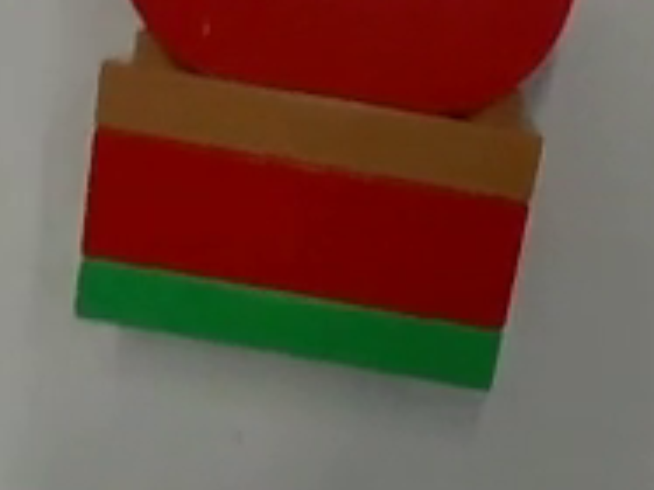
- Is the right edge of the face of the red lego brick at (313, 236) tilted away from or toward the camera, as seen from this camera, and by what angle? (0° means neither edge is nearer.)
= 6 degrees toward
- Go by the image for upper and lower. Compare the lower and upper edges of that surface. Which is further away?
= lower
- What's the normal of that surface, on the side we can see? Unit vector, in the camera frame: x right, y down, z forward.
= x=-0.09, y=0.19, z=-0.98
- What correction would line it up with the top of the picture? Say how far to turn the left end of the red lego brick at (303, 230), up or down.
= turn it 11 degrees down
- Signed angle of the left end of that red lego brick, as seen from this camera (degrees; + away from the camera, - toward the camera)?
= 4
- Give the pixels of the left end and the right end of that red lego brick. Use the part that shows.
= (87, 188) and (514, 272)
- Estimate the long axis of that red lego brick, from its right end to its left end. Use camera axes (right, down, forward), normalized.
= x=-0.98, y=-0.19, z=0.05
